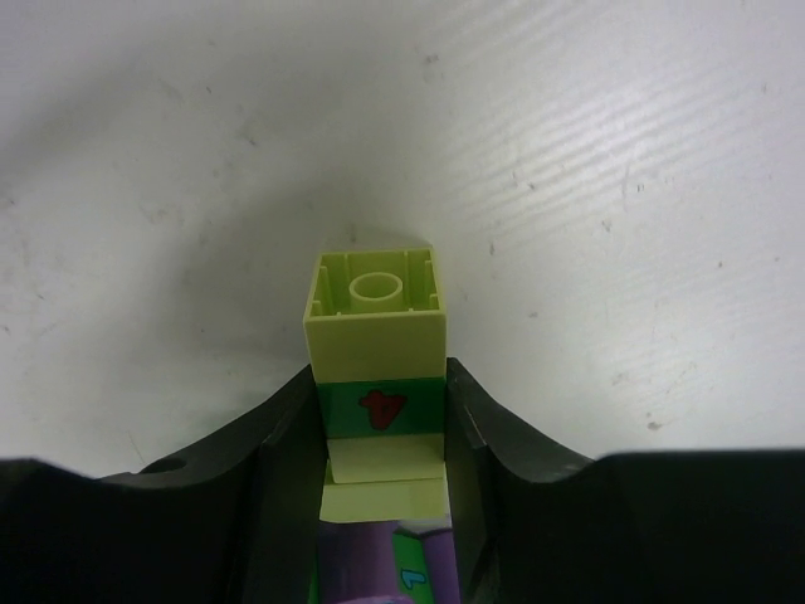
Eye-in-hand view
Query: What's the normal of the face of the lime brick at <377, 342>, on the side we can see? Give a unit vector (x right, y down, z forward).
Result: (0.04, 0.51, -0.86)
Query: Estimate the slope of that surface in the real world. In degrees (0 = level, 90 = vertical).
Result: 4°
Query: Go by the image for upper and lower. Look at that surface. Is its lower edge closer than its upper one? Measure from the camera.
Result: no
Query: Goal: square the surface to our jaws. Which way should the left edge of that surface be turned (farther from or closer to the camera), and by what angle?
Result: turn it farther from the camera by 2°
